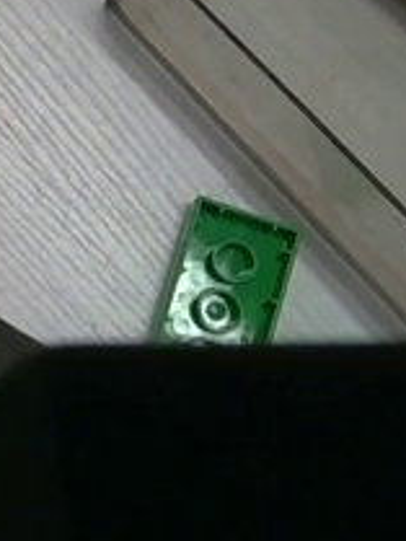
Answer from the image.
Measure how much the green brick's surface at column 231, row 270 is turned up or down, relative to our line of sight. Up by 4°
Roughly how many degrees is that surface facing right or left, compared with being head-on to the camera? Right by 8°
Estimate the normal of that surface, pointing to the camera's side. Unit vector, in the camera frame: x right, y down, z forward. [0.12, -0.06, -0.99]
